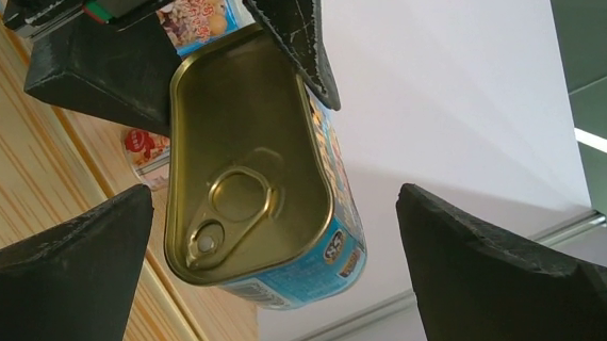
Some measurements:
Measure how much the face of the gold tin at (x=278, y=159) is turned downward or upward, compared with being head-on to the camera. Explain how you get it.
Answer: Normal (right, down, forward): (-0.33, -0.45, -0.83)
Result: 30 deg upward
